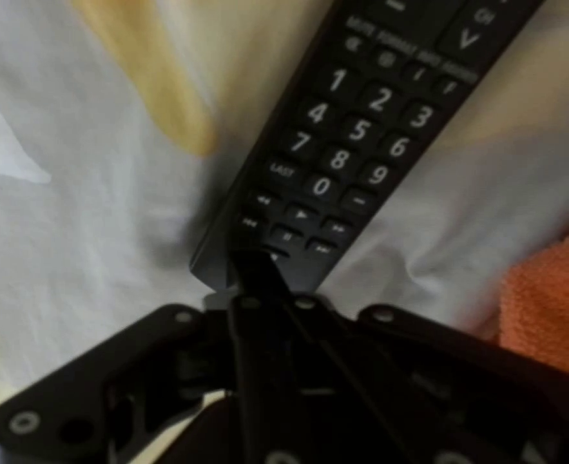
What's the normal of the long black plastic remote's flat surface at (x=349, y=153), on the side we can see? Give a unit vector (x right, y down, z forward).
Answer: x=0.11, y=0.52, z=-0.85
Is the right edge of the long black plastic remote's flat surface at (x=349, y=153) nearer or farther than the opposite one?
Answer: Farther.
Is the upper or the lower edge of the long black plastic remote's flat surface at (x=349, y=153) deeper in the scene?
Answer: Lower.
